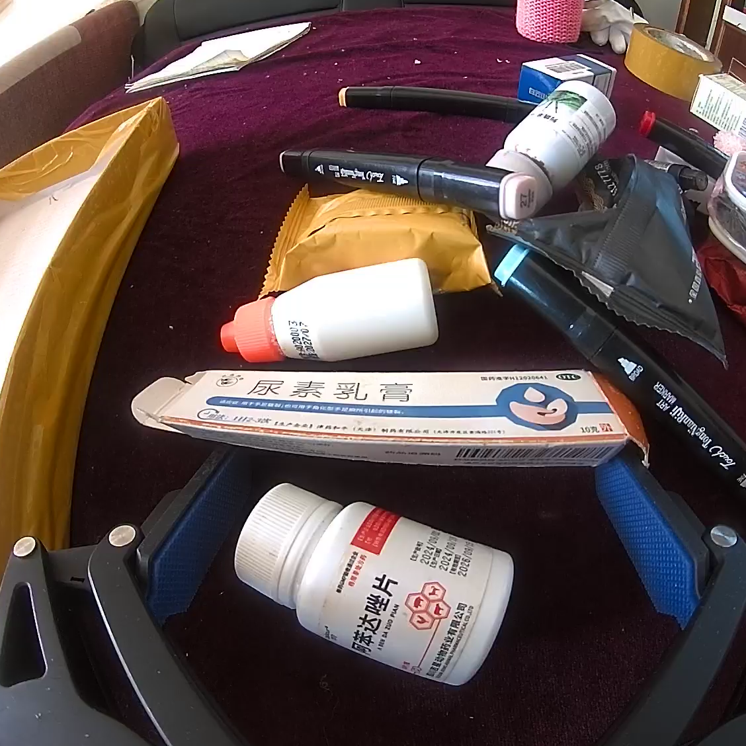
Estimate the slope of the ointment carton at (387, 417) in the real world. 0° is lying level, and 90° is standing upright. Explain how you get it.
Ends: left (131, 397); right (645, 413)
Axis, right to left (right, down, forward): x=-0.98, y=-0.02, z=0.20
Up: x=-0.10, y=-0.48, z=-0.87
Result: 4°
